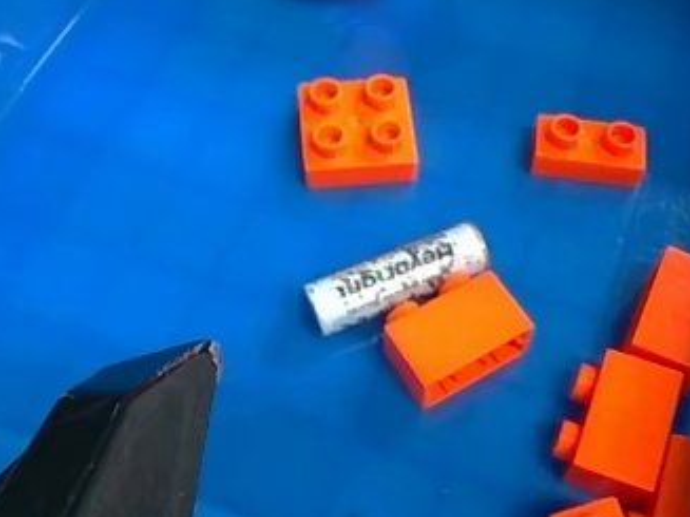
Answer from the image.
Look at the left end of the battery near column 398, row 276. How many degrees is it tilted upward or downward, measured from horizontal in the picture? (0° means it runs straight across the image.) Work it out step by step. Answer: Ends: left column 313, row 313; right column 484, row 240
Result: 23° down.
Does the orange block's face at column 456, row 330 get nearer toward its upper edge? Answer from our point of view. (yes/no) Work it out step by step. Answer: Normal (right, down, forward): (-0.01, -0.44, -0.90)
Result: No.
